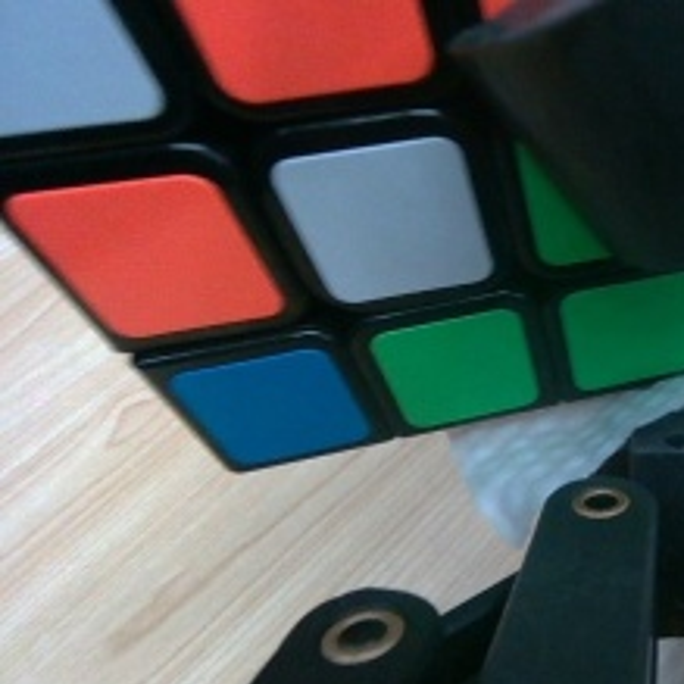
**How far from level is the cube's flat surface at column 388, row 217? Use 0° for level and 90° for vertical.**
83 degrees.

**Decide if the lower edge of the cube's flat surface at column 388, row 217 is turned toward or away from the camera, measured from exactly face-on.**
Away from the camera.

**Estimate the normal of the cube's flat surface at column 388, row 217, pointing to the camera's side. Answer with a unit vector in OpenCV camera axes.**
(-0.05, 0.67, -0.74)

